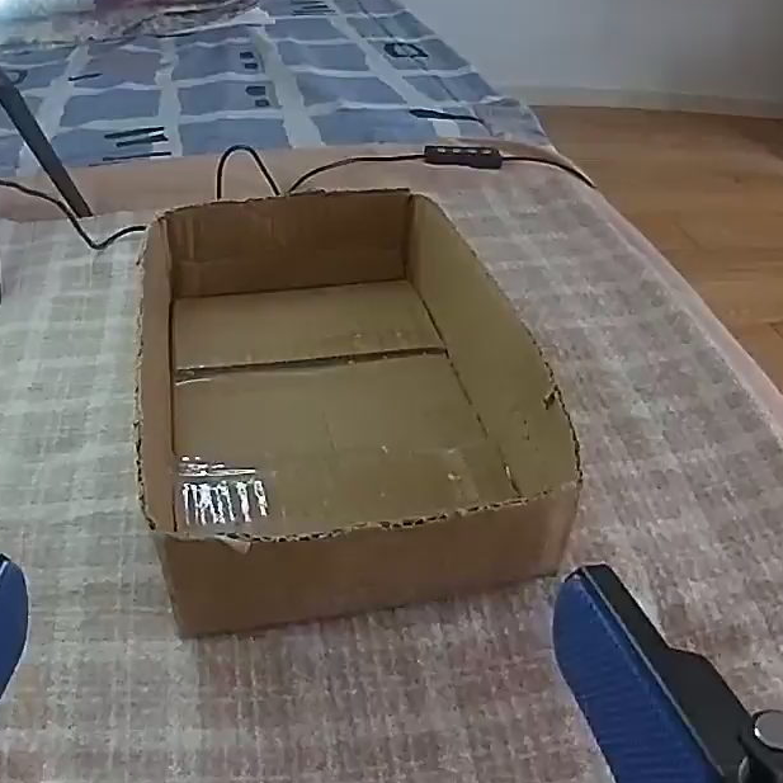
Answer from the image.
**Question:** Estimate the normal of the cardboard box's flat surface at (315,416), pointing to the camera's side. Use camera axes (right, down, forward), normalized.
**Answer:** [0.05, -0.77, -0.63]

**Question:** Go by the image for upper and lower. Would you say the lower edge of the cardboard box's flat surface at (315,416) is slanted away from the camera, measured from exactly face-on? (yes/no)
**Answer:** no

